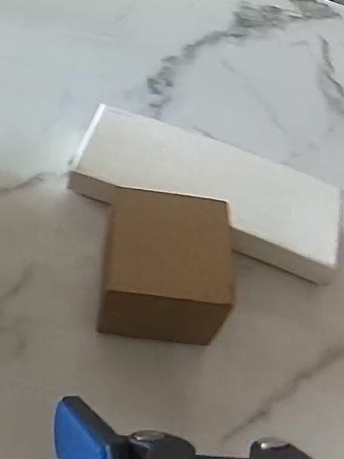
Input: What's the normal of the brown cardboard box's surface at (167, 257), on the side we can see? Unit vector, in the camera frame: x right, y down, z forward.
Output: (0.21, -0.58, -0.79)
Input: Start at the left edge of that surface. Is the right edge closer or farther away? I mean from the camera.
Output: farther away
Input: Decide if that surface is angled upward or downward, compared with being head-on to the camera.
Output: upward
